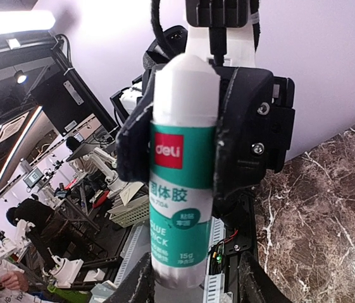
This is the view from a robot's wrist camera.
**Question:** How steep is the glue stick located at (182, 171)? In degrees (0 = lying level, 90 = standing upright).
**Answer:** 51 degrees

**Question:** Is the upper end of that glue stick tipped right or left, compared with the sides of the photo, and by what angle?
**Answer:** 3 degrees right

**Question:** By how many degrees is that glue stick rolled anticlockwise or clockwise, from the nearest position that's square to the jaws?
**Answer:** 5 degrees clockwise

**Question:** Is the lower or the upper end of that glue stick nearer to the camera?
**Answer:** upper

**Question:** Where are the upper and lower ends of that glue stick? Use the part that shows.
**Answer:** (190, 54) and (177, 288)

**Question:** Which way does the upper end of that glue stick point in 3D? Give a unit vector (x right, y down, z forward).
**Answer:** x=0.05, y=-0.97, z=-0.22

